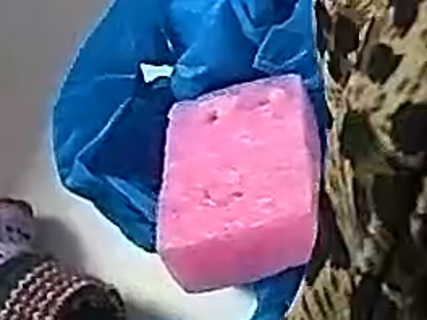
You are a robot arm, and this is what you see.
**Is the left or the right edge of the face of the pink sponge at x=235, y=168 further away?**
the left edge

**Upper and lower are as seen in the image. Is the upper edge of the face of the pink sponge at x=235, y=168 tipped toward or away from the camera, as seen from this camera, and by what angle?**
away from the camera by 49°

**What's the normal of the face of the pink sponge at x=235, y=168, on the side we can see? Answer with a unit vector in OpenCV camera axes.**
x=-0.31, y=-0.73, z=-0.61

